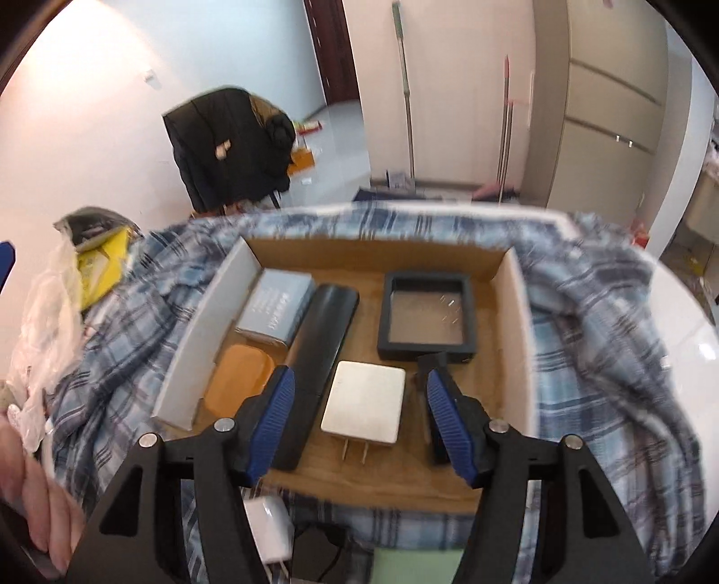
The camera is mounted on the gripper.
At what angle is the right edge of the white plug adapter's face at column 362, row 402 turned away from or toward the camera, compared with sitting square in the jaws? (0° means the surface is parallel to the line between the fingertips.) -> 8 degrees toward
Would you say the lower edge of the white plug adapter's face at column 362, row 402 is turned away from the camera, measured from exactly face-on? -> no
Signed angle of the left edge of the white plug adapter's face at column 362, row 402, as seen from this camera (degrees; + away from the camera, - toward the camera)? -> 7
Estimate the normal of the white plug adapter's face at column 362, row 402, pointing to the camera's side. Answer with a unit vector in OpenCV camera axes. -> [-0.13, -0.61, -0.78]
